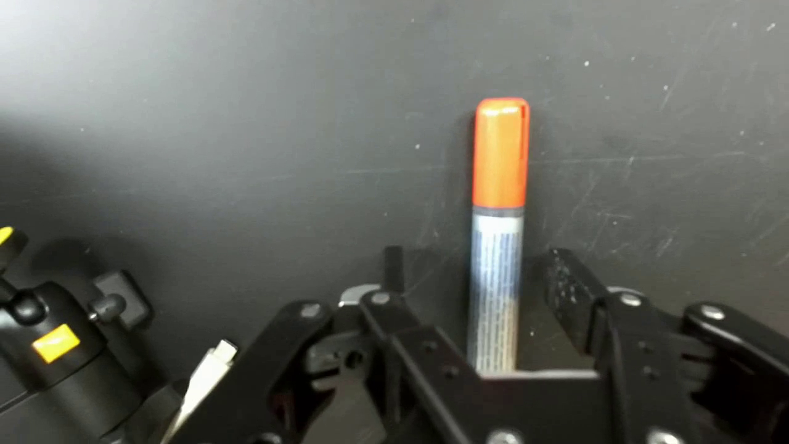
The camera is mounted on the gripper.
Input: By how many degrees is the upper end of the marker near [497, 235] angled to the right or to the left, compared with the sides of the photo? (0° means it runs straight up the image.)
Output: 2 deg right
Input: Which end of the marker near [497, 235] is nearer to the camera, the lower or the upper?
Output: upper
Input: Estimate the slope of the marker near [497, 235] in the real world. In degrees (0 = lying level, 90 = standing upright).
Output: 1 deg
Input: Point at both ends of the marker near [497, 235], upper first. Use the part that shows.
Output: [503, 98] and [492, 373]
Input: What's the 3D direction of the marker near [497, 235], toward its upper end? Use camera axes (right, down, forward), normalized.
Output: [-0.02, -0.97, -0.26]
